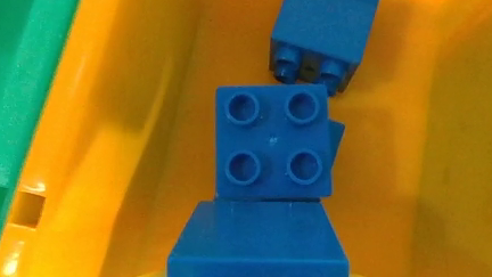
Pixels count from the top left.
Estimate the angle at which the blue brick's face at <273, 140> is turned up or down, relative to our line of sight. 10° up
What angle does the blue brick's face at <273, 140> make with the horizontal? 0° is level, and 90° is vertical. 3°
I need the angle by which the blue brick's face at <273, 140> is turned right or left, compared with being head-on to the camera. 3° right
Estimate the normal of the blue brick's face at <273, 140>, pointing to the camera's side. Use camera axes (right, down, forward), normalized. [-0.01, -0.18, -0.98]
